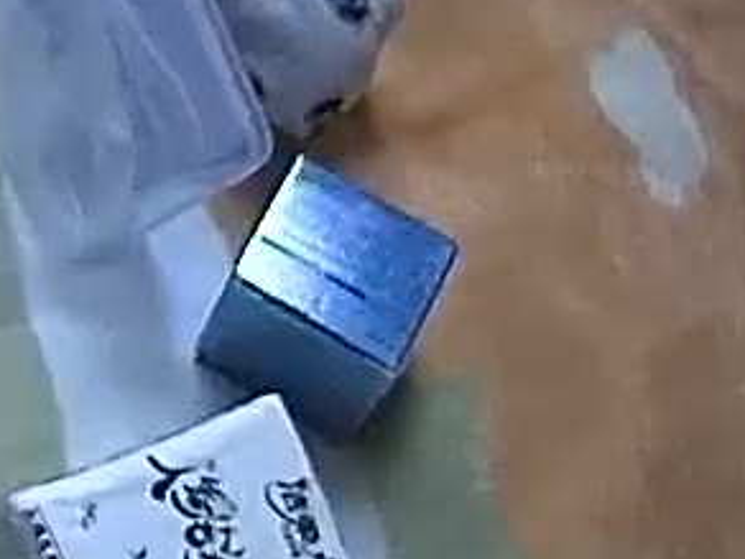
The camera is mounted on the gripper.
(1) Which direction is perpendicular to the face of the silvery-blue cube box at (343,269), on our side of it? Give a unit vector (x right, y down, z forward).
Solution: [0.30, -0.43, -0.85]
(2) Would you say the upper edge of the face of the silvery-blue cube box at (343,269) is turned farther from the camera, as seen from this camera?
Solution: Yes
